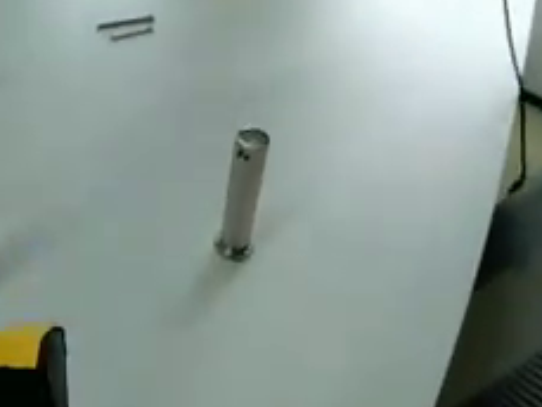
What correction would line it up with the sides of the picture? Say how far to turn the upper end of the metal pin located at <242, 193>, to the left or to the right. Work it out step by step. Ends: upper <254, 128>; lower <231, 259>
Result: Turn it 10° to the left.
